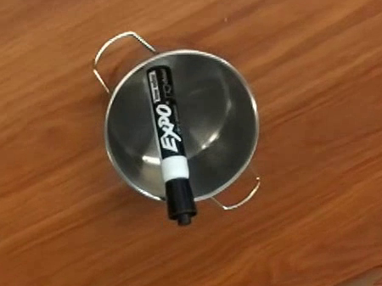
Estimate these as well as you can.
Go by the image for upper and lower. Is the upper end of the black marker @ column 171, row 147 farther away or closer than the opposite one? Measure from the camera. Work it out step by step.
Ends: upper column 156, row 66; lower column 185, row 225
Axis, lower to upper (right, down, forward): x=-0.18, y=-0.93, z=0.32
Result: farther away
